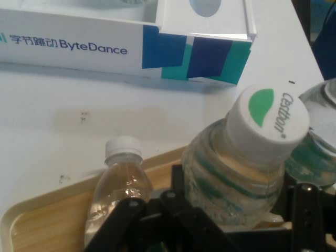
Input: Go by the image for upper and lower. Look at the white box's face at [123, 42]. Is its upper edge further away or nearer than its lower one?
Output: Nearer.
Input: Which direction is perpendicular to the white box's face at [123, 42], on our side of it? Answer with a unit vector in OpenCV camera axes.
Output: x=-0.06, y=0.83, z=-0.55
